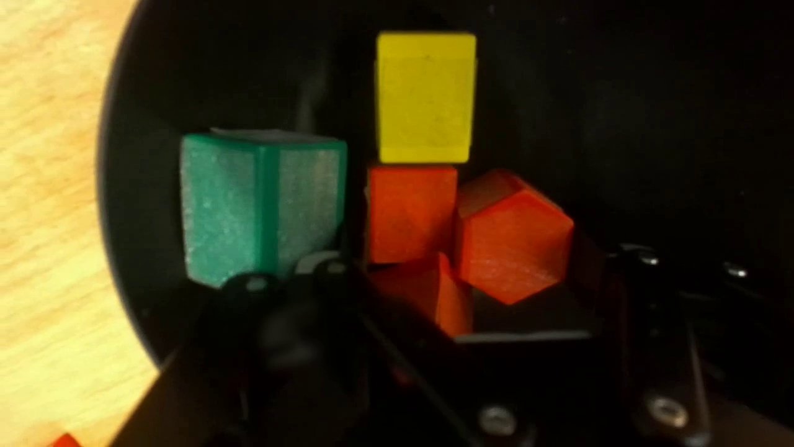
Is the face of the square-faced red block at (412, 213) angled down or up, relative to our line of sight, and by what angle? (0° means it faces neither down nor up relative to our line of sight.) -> Down by 18°
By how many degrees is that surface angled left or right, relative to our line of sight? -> Right by 7°
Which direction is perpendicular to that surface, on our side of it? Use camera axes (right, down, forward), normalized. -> (0.08, 0.33, -0.94)
